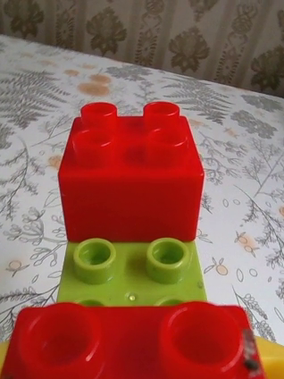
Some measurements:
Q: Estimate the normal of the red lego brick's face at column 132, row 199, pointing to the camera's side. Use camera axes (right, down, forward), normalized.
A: x=0.02, y=0.58, z=-0.81
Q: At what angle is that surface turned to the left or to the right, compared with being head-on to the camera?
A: 0 degrees
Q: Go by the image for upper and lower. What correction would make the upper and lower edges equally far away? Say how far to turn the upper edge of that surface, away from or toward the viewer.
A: turn it 37 degrees away from the viewer
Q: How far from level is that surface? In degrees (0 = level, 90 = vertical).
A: 90 degrees
